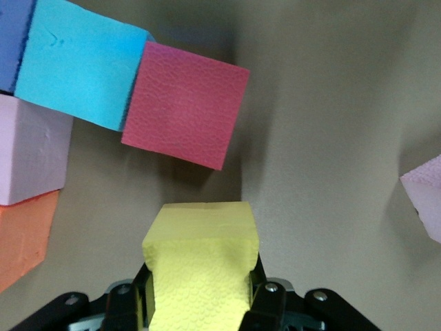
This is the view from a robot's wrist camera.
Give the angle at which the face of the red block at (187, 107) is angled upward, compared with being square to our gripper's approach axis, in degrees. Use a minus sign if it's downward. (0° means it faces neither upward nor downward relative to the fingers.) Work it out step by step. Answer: Normal (right, down, forward): x=0.01, y=0.11, z=-0.99
Fingers: x=0.00, y=-0.11, z=0.99
Result: 0
